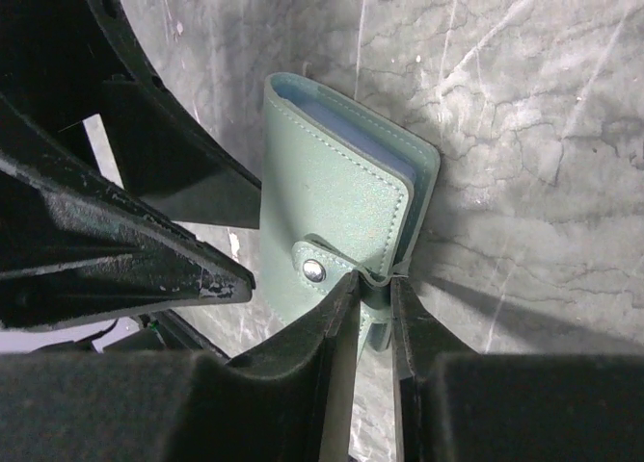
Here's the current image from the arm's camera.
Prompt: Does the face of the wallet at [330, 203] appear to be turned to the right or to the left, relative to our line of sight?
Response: left

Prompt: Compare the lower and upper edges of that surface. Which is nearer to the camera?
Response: the upper edge

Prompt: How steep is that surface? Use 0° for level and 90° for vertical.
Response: 7°

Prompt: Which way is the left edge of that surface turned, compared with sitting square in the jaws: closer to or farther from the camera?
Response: farther

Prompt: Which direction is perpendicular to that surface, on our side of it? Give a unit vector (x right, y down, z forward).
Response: (-0.70, 0.36, -0.62)

